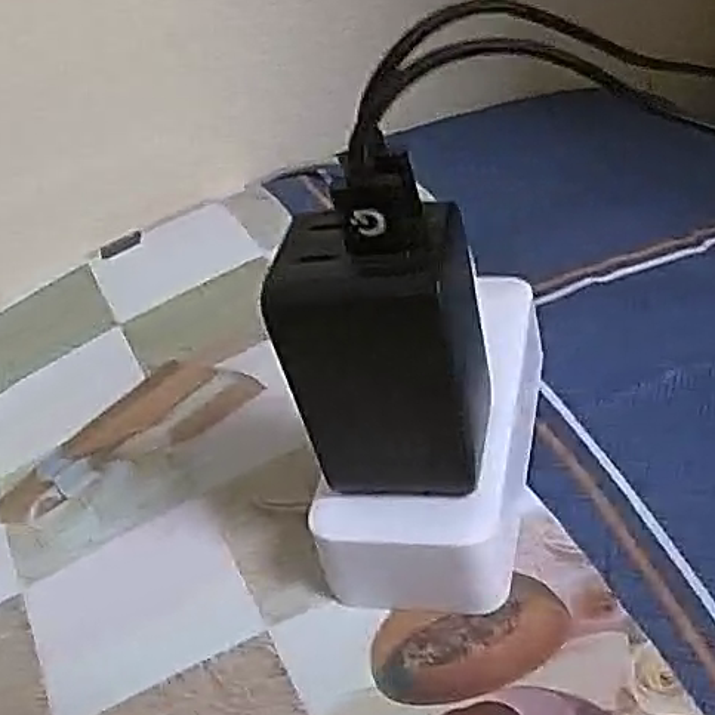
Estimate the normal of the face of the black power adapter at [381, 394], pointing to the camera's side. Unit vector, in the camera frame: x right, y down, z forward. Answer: (-0.15, 0.64, -0.76)
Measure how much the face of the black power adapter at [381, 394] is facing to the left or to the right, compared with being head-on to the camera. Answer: left by 10 deg
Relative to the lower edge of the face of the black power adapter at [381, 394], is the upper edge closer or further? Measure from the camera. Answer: closer
